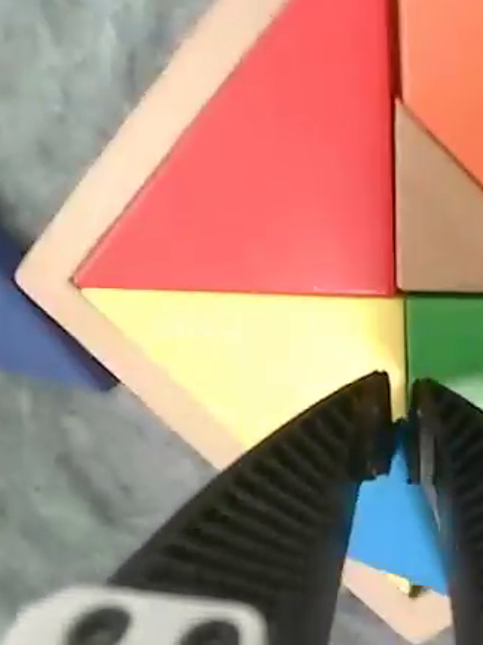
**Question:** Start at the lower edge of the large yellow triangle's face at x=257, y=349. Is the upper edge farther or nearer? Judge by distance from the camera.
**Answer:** Nearer.

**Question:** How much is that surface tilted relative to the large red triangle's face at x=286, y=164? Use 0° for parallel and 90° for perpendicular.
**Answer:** 2 deg.

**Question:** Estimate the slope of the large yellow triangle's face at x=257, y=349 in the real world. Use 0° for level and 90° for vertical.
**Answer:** 0 deg.

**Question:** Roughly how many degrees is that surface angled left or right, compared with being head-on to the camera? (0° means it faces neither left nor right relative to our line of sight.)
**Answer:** 25 deg left.

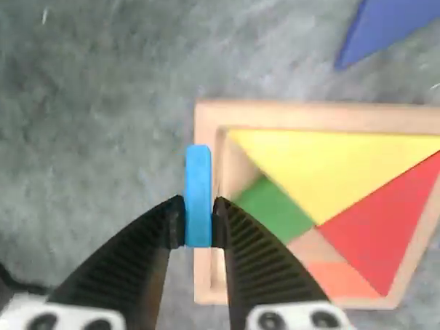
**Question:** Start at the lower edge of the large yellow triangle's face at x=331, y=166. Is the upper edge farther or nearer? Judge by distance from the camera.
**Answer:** Nearer.

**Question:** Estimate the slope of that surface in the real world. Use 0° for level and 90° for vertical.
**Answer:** 1 deg.

